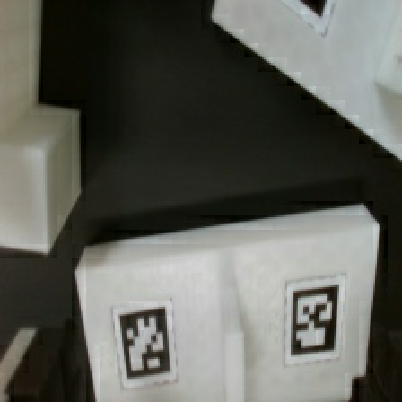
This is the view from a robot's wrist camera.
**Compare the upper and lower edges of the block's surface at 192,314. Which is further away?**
lower

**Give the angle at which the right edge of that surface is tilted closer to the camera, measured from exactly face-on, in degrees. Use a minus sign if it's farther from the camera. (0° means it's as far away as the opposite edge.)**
0

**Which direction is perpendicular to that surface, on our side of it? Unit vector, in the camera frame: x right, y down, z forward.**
[0.02, 0.36, -0.93]

